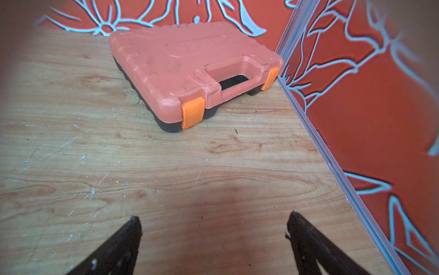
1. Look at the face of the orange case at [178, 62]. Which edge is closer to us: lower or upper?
The lower edge
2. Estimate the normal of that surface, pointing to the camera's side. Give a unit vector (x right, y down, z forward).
x=0.20, y=-0.59, z=-0.78
